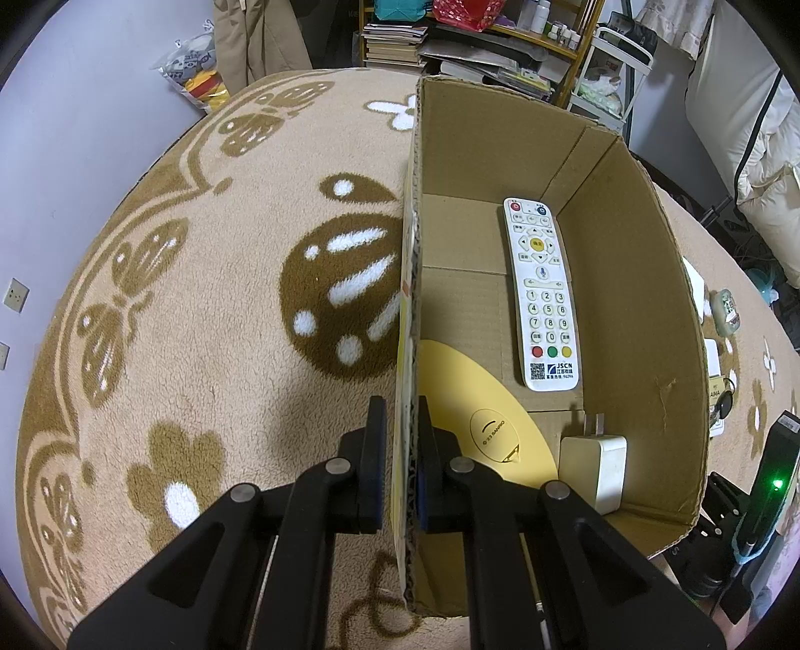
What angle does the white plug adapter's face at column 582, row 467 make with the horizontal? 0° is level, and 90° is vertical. 83 degrees
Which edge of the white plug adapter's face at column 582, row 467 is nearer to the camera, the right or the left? The right edge
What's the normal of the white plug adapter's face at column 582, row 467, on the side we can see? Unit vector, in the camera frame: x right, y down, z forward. x=-0.99, y=-0.07, z=-0.12
